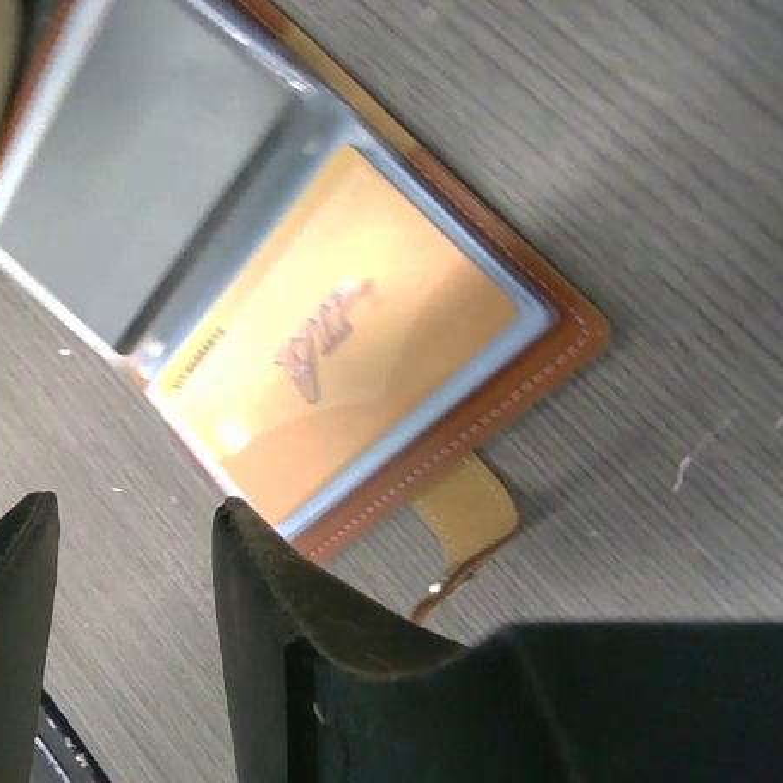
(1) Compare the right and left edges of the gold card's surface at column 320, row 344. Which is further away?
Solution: Left.
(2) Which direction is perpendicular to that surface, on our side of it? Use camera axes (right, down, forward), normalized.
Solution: [-0.33, 0.24, -0.91]
